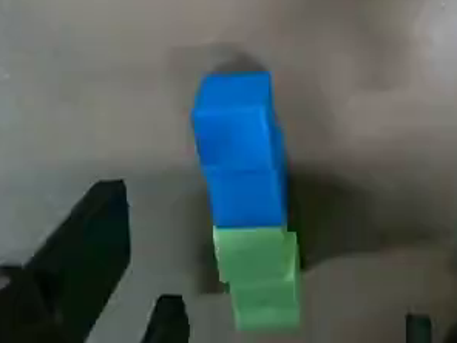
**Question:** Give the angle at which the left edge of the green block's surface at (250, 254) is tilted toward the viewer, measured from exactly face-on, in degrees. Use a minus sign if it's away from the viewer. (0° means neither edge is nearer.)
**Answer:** -4

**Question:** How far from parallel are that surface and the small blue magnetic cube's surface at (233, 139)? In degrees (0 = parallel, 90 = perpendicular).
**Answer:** 6°

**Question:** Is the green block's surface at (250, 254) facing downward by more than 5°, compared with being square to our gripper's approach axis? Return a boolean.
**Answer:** true

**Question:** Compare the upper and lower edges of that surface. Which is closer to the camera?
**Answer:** the upper edge

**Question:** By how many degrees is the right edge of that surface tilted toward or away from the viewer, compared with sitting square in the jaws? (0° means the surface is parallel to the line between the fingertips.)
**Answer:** 3° away from the viewer

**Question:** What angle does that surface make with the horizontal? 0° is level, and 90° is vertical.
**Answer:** 5°

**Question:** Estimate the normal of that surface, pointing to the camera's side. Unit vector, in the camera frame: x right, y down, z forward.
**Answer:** [-0.08, 0.66, -0.75]

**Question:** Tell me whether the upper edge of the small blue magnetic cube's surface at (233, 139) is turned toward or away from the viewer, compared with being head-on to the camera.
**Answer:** toward the viewer

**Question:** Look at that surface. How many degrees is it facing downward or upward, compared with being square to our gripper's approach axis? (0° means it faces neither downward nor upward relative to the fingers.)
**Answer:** 11° downward

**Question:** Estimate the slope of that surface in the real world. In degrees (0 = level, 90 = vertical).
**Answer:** 1°

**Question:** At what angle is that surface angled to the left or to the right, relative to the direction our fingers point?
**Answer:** 2° to the right

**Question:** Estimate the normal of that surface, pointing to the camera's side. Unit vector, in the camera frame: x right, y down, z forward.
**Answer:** [-0.12, 0.58, -0.81]

